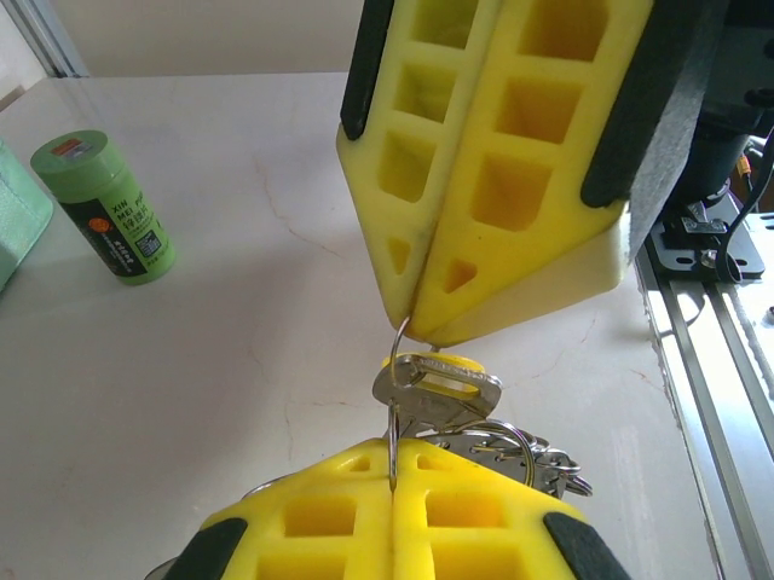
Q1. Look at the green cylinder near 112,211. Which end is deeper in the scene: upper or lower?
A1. Lower.

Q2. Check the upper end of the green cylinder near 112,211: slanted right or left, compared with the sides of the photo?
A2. Left.

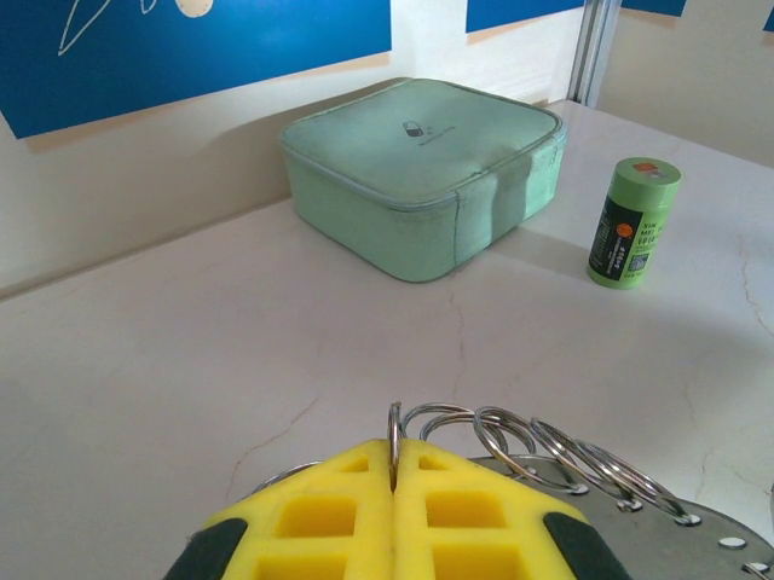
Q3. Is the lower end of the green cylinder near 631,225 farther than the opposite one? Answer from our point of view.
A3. Yes.

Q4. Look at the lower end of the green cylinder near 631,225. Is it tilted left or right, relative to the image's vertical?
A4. Left.

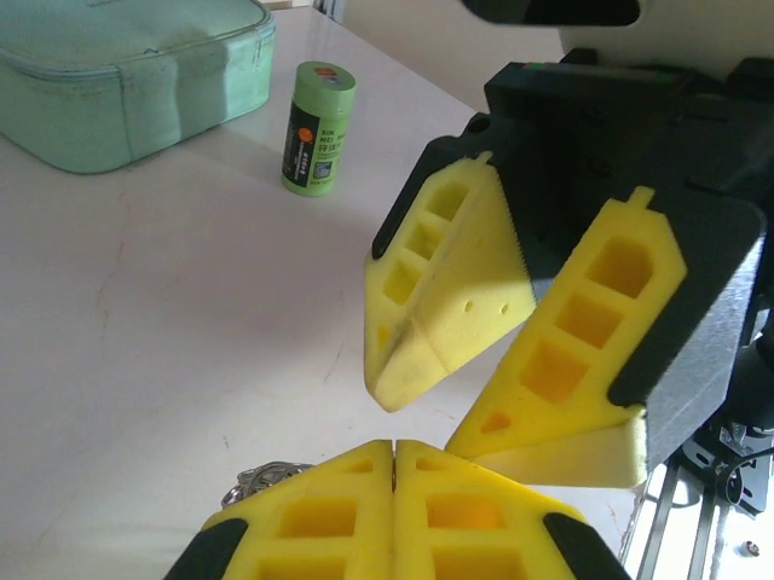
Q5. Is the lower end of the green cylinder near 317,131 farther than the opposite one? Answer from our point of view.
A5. Yes.

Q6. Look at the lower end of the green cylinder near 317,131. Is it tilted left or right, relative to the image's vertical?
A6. Left.

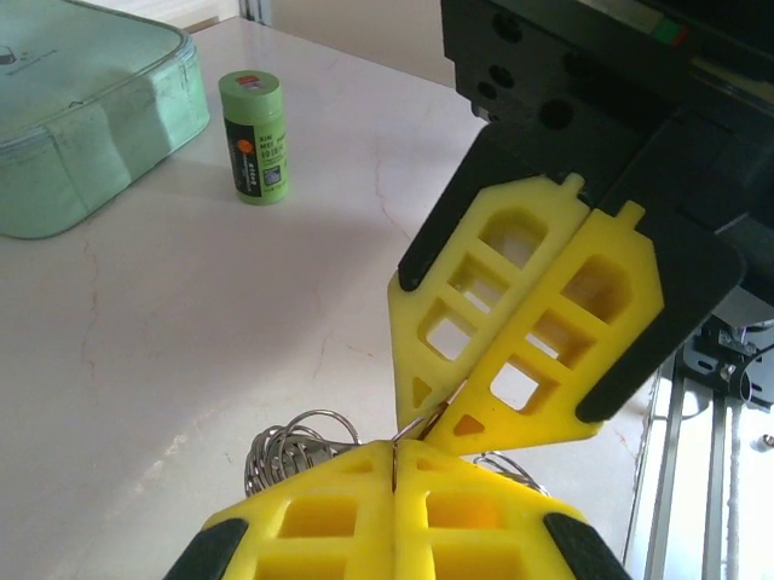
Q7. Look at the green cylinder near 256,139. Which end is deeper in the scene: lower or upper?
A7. Lower.

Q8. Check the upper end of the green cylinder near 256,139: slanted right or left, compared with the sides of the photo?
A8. Left.

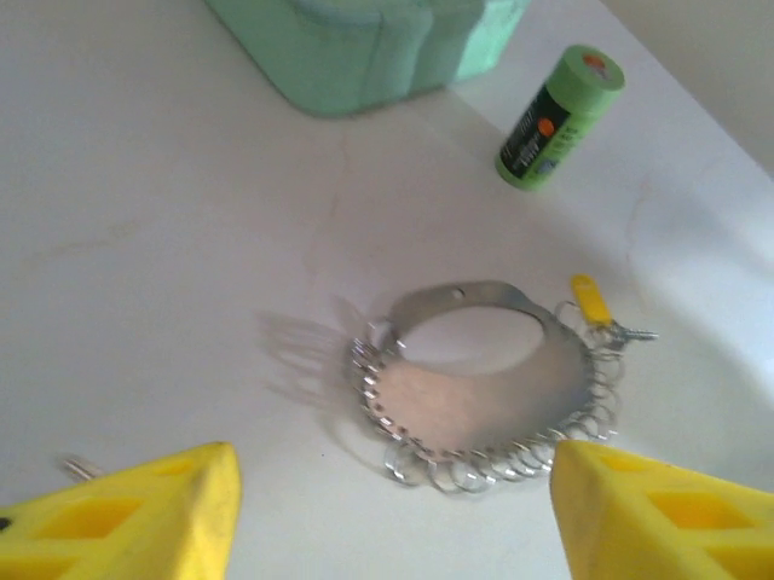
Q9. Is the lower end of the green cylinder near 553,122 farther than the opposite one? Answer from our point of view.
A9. Yes.

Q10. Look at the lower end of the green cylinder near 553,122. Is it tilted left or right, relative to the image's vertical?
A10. Left.

